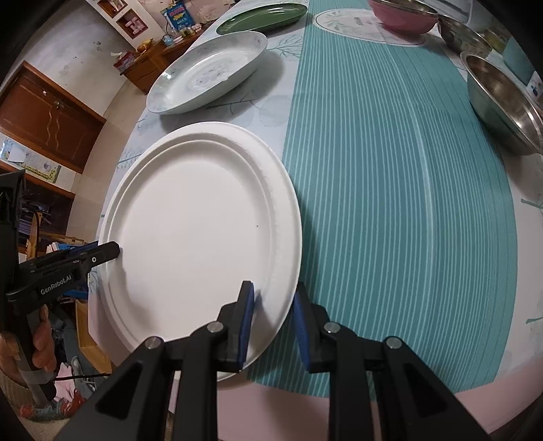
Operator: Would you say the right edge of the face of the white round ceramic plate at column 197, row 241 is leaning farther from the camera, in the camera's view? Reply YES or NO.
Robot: NO
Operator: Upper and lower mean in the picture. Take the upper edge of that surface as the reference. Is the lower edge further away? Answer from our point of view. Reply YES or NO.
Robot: NO
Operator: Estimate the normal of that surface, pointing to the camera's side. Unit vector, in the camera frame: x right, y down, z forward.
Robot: (-0.28, -0.23, -0.93)
